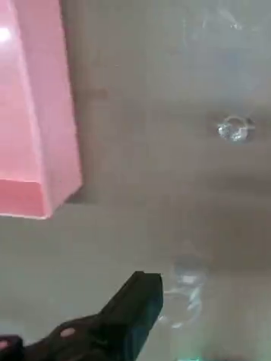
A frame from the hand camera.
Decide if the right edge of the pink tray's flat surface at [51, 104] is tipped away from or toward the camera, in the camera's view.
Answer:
Away from the camera.
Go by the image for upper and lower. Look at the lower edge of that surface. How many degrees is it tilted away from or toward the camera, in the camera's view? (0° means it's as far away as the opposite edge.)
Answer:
Away from the camera by 2 degrees.
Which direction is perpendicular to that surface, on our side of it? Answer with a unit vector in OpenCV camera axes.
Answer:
(0.96, 0.07, -0.28)
